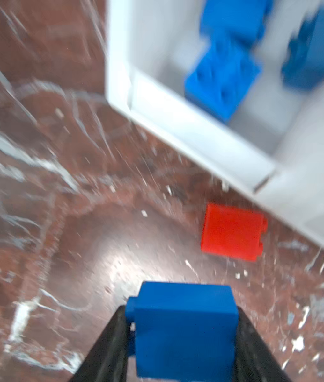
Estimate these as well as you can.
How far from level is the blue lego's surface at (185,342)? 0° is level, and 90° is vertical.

5 degrees.

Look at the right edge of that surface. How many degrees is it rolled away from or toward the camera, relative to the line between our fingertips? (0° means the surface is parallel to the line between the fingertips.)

4 degrees toward.

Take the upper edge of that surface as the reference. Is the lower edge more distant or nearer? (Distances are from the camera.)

More distant.

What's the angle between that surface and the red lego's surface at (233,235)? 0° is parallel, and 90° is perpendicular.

5 degrees.

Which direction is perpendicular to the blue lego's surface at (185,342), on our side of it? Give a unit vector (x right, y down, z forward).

[-0.13, 0.15, -0.98]

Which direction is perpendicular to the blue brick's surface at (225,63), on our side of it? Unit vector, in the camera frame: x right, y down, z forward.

[-0.18, 0.09, -0.98]

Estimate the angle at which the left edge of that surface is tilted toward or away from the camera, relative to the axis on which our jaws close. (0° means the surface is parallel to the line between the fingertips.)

7 degrees away.

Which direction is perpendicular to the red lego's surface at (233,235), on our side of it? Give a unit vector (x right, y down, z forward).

[-0.14, 0.07, -0.99]

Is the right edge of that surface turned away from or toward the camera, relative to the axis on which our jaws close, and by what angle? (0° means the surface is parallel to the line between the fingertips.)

5 degrees toward.

